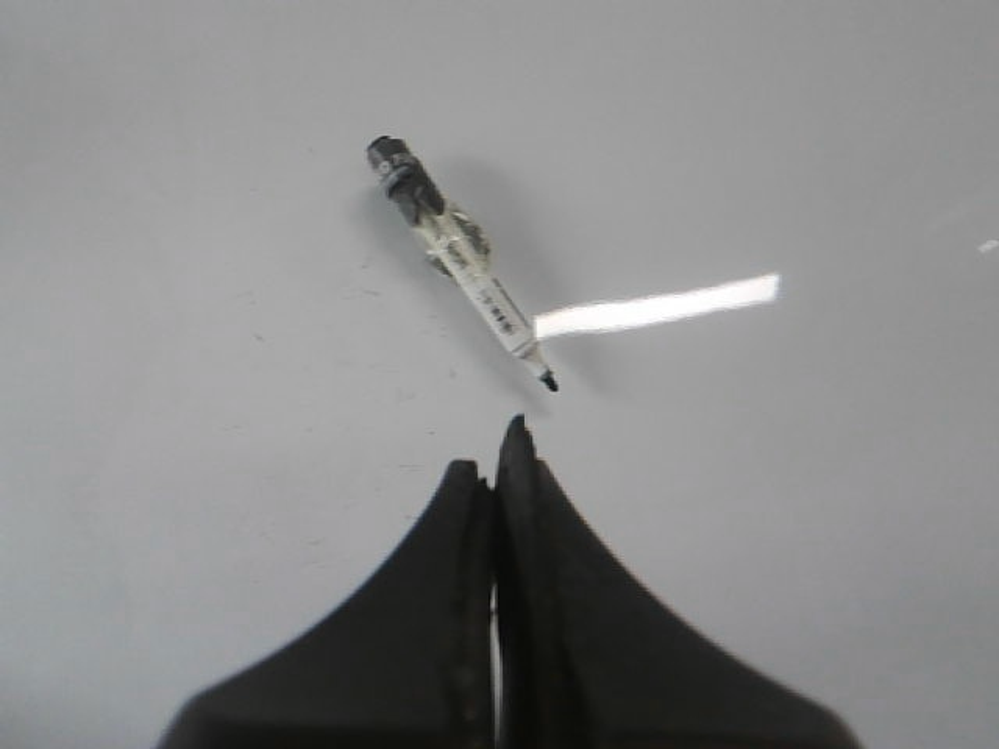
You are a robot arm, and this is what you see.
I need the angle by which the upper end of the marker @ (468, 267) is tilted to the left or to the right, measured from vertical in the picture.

36° left

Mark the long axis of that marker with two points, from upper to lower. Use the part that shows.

(376, 139) and (556, 390)

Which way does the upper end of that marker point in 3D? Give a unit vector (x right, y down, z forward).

[-0.58, -0.81, -0.10]

